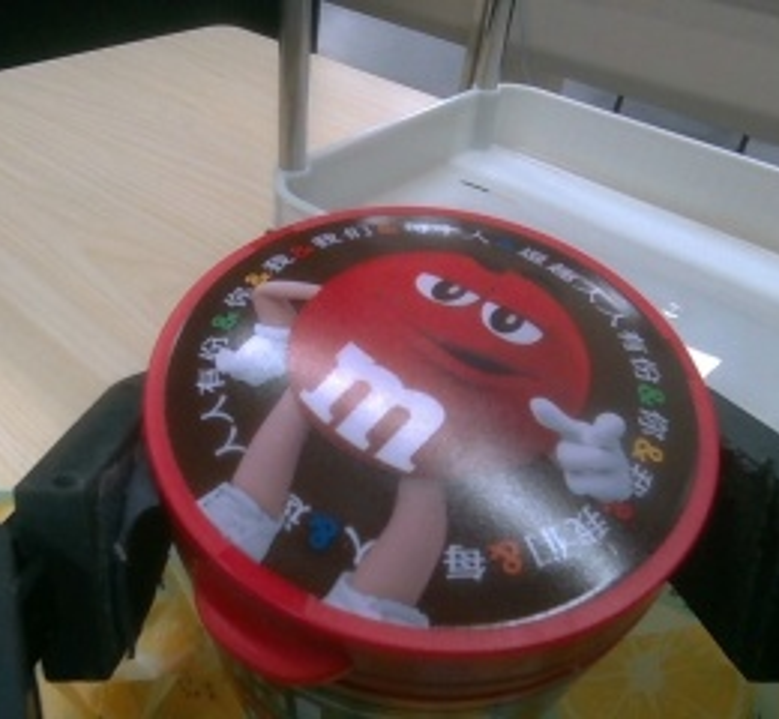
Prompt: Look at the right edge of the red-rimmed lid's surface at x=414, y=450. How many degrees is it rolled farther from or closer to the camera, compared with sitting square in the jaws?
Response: farther from the camera by 2°

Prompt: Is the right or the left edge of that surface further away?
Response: the right edge

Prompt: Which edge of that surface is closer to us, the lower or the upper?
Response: the lower edge

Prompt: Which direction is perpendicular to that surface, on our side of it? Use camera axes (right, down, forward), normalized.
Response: [0.10, -0.66, -0.75]

